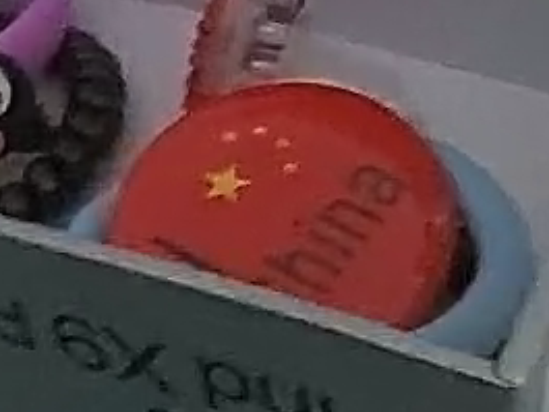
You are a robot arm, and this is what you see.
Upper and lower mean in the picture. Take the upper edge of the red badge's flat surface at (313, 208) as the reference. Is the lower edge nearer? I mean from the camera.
Yes.
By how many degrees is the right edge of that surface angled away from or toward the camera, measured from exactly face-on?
Toward by 6 degrees.
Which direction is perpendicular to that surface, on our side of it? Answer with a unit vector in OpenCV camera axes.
(-0.13, -0.49, -0.86)
